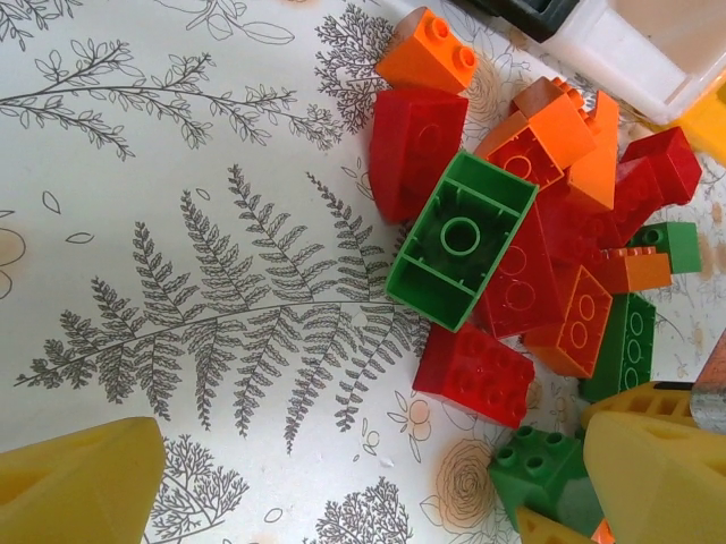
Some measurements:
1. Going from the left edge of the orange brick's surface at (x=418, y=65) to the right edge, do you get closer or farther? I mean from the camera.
Closer
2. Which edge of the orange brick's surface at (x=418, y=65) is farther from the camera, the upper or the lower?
The lower edge
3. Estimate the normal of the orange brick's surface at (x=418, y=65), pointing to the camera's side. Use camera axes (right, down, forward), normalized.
x=-0.41, y=0.84, z=-0.35
